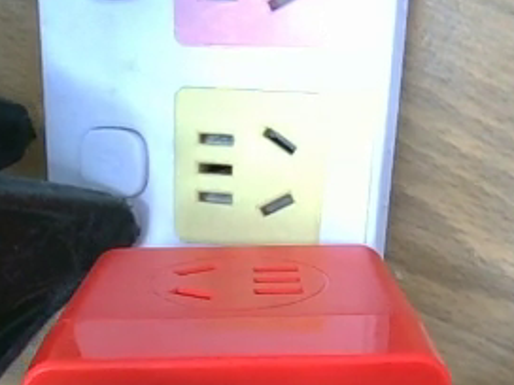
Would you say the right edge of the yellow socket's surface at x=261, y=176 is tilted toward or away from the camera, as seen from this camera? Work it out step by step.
Normal (right, down, forward): (-0.18, 0.09, -0.98)
Result: Toward the camera

